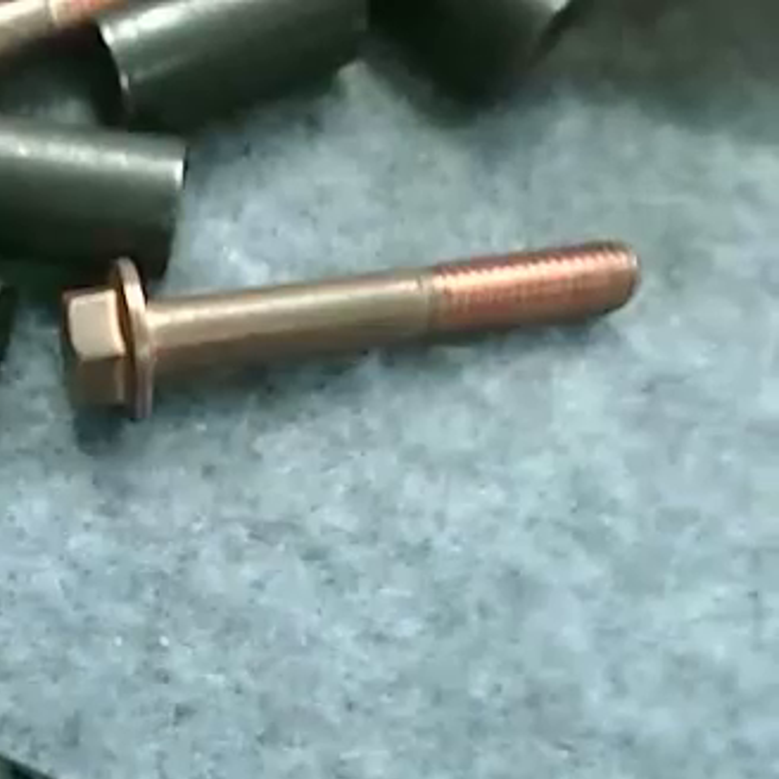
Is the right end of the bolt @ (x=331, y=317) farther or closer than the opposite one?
Farther.
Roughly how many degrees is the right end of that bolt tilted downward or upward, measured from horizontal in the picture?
Up by 8°.
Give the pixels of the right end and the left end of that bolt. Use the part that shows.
(x=638, y=275) and (x=65, y=354)
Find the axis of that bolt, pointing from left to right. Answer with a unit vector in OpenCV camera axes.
[0.91, -0.11, 0.40]
